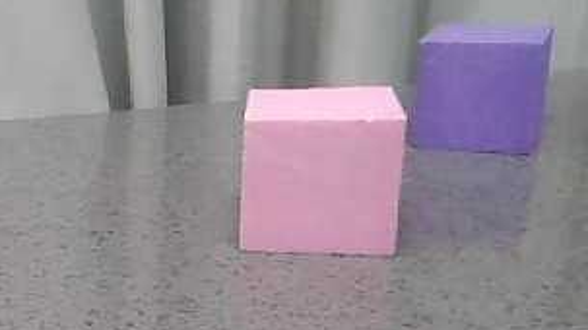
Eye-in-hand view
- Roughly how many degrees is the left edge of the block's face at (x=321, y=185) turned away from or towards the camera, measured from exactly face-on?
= towards by 1°
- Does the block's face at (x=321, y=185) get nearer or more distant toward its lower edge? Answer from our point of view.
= more distant
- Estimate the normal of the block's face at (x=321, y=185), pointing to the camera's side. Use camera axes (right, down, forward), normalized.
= [0.00, 0.29, -0.96]
